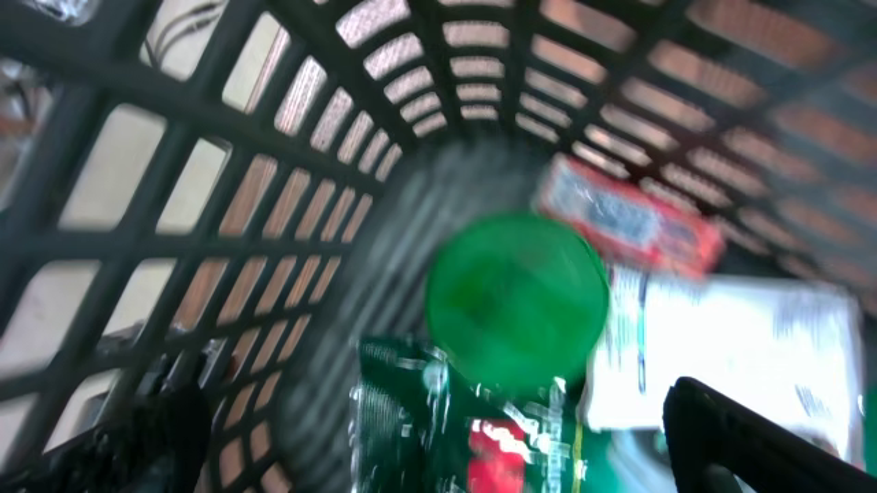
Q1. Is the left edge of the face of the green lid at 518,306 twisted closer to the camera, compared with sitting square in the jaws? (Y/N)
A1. N

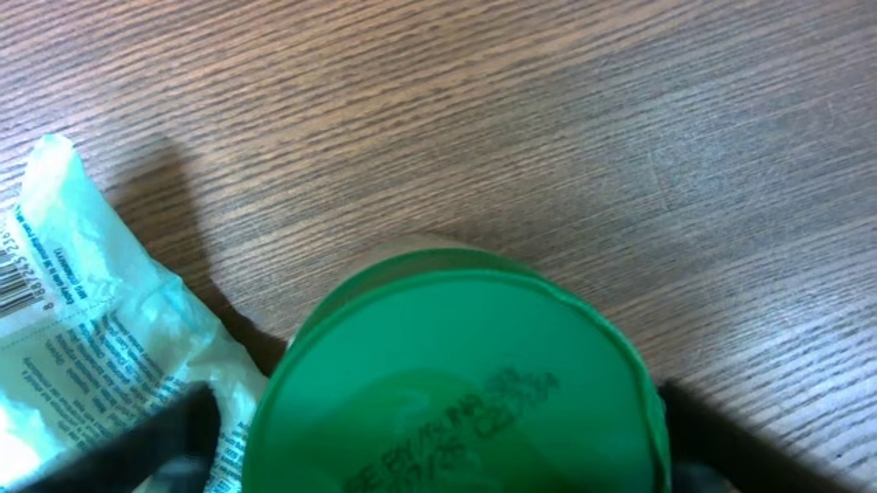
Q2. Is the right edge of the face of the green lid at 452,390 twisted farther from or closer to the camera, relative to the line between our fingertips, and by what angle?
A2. 2° farther from the camera.

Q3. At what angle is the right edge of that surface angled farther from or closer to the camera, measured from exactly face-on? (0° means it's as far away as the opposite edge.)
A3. 4° farther from the camera.

